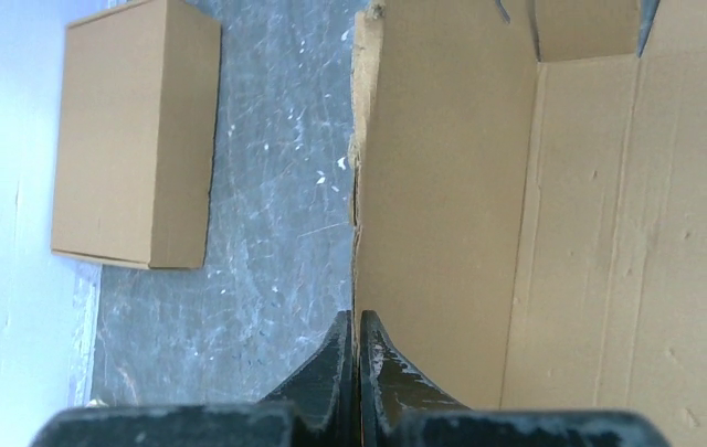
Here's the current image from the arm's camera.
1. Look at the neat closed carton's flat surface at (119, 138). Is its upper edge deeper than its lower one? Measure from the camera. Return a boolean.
True
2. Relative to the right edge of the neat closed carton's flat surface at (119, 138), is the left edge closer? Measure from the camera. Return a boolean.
False
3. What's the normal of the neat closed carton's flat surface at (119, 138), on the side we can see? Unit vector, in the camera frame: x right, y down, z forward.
[-0.50, -0.09, -0.86]
